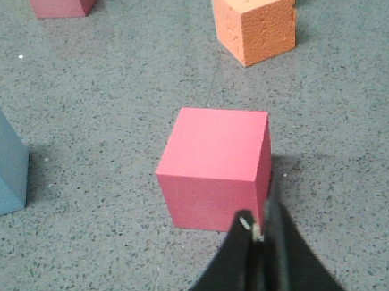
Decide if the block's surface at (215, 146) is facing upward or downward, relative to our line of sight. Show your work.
Normal (right, down, forward): (-0.16, -0.68, -0.72)
Result: Upward
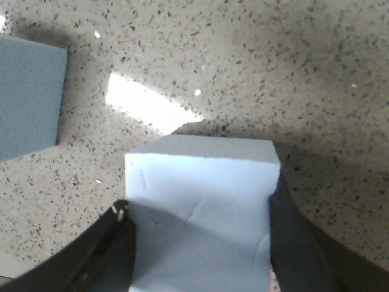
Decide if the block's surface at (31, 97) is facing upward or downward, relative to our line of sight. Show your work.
Normal (right, down, forward): (0.95, 0.27, -0.15)
Result: Downward
